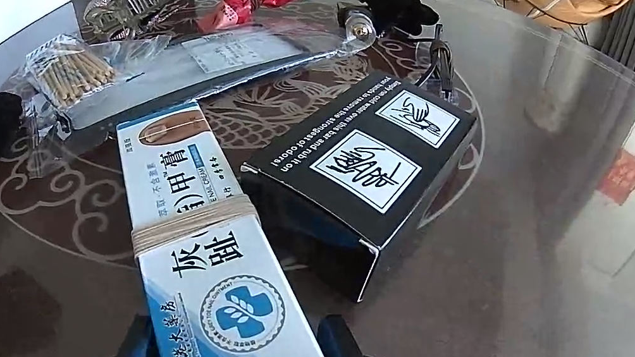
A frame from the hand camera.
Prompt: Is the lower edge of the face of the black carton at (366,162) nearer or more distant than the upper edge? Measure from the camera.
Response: Nearer.

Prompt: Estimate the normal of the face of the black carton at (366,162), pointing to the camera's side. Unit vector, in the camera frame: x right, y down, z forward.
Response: (0.12, -0.70, -0.70)

